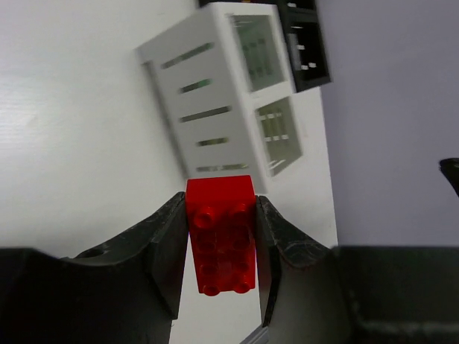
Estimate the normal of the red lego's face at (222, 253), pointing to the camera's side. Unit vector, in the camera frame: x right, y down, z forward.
x=0.05, y=0.47, z=-0.88

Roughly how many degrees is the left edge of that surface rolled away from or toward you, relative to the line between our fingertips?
Toward by 4 deg

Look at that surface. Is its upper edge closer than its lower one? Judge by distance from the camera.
Yep

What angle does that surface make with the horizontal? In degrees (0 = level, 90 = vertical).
52 deg

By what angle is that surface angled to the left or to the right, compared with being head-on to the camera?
Right by 2 deg

